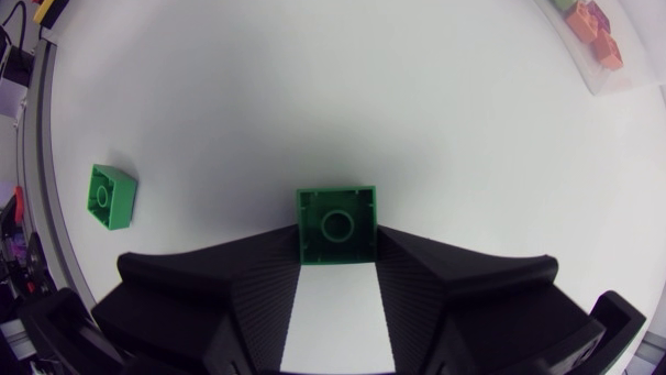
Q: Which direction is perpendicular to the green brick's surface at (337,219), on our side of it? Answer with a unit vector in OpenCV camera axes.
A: (-0.01, -0.02, -1.00)
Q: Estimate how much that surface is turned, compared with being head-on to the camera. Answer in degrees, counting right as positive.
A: 0
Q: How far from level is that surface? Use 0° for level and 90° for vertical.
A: 2 degrees.
